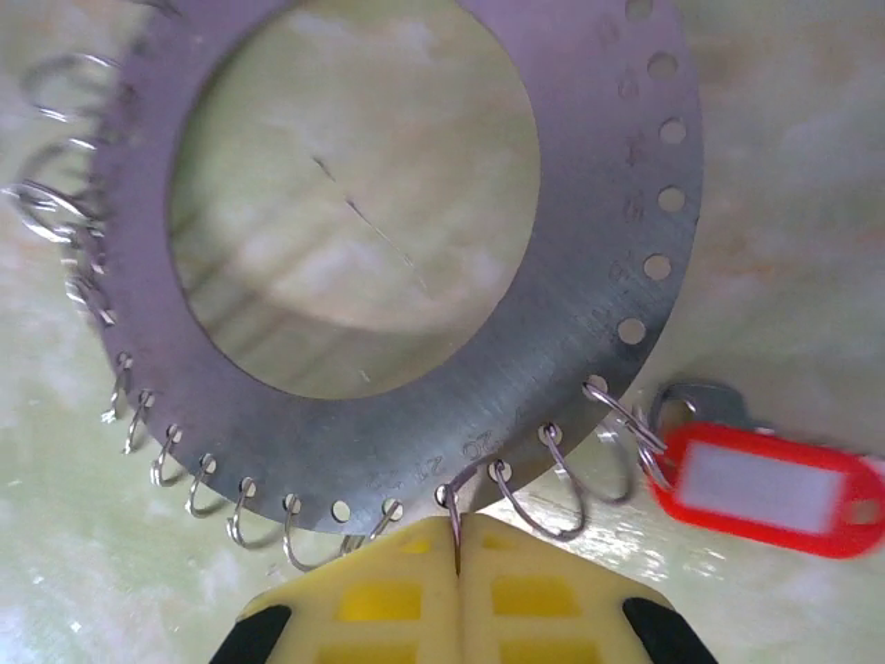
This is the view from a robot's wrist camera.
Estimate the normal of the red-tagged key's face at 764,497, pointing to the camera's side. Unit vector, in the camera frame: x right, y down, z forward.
[-0.24, 0.10, -0.97]
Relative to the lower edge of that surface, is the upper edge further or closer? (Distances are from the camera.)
Closer
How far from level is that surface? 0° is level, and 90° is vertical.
2°
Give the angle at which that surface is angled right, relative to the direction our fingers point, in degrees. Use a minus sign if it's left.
-13
